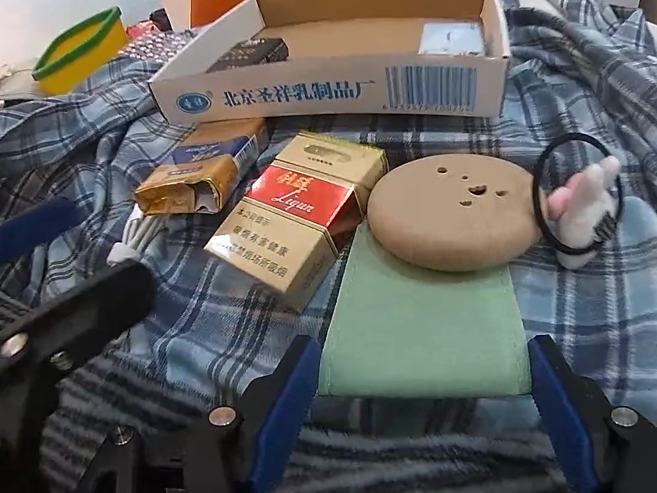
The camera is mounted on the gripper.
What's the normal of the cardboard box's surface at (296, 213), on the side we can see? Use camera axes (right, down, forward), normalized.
(-0.26, -0.54, -0.80)
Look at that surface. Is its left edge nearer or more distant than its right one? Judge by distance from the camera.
more distant
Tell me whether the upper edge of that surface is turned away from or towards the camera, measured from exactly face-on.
away from the camera
